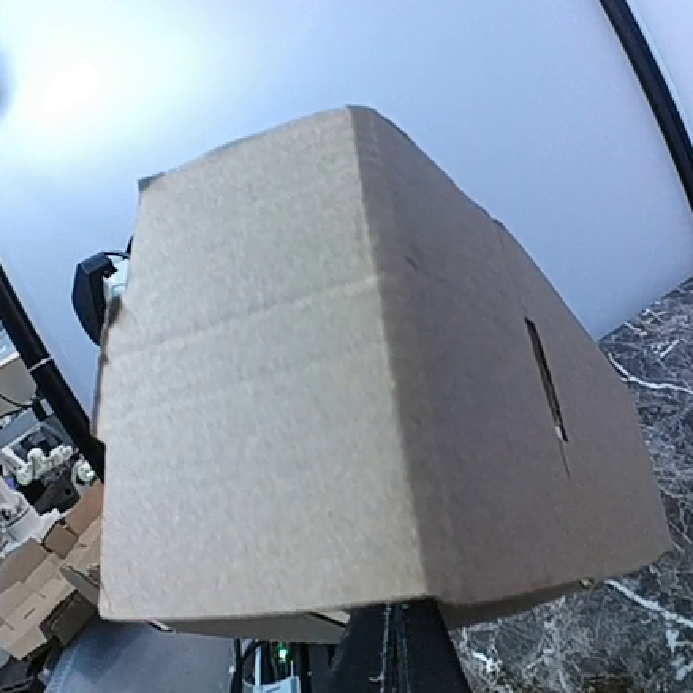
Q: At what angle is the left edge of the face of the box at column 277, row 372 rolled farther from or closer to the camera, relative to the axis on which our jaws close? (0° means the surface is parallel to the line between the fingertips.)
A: Farther from the camera by 14°
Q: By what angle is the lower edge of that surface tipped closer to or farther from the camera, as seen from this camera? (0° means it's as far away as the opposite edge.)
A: Closer to the camera by 26°
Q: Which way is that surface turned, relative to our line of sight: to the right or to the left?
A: To the left
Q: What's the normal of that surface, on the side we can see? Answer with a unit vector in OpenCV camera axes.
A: x=-0.33, y=-0.44, z=-0.84
